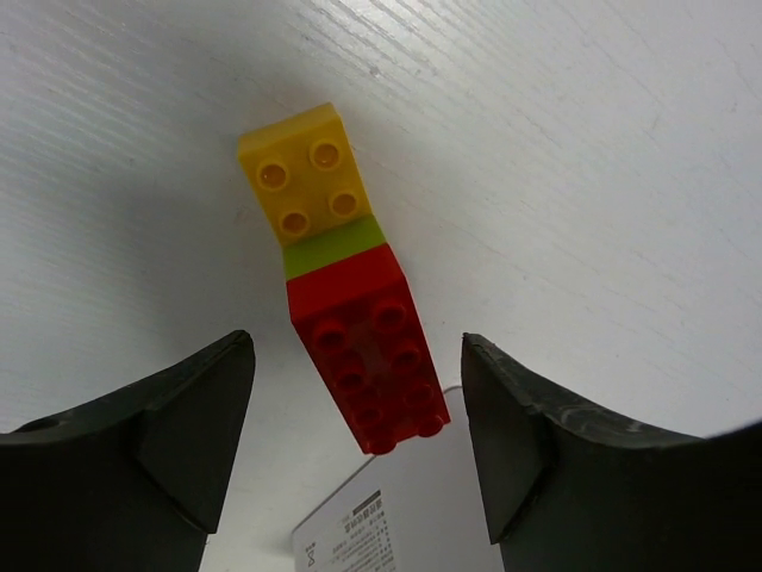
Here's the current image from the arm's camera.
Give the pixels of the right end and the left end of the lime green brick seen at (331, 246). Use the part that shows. (380, 227) and (281, 266)
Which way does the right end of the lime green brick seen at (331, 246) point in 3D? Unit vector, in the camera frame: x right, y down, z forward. [0.93, -0.37, 0.04]
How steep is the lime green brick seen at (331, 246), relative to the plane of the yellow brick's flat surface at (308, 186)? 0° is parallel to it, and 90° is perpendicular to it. 3 degrees.
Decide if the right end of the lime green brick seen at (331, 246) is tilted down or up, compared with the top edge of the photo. Up.
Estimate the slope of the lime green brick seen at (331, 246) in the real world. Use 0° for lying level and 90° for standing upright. 1 degree.
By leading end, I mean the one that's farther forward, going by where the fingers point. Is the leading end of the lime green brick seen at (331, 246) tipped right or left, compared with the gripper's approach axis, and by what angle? 72 degrees right.
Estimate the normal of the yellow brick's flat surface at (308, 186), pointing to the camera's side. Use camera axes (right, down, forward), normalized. [0.16, 0.48, -0.86]
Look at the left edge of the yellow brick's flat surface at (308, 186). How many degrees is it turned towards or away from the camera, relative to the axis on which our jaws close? 9 degrees towards.
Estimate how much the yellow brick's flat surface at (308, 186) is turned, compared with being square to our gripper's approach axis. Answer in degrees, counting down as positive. -21
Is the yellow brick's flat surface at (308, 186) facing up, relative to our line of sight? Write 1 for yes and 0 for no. 0
